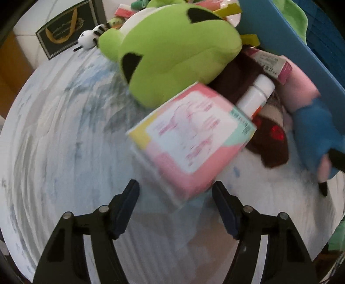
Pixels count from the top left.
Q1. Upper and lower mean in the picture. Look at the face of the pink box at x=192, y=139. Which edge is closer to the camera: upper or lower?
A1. lower

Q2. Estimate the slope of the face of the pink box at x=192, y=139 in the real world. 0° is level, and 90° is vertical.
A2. 7 degrees

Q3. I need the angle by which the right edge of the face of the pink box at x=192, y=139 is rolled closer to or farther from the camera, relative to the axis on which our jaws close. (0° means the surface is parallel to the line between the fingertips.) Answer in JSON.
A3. {"direction": "closer", "degrees": 3}

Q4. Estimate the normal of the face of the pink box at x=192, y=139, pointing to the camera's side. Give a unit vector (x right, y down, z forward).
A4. (-0.05, -0.30, -0.95)

